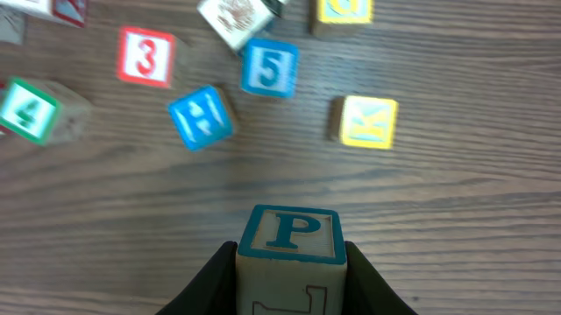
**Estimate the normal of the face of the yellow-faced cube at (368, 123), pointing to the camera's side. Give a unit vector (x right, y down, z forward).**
x=-0.02, y=0.17, z=-0.99

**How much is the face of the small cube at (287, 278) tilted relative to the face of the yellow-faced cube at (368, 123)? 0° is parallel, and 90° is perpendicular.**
6 deg

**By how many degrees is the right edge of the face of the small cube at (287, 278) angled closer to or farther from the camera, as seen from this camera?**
4 deg closer to the camera

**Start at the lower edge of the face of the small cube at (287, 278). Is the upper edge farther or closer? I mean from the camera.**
closer

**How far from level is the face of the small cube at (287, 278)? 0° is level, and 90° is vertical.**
7 deg

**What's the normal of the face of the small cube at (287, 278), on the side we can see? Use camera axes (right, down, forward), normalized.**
x=-0.08, y=0.26, z=-0.96

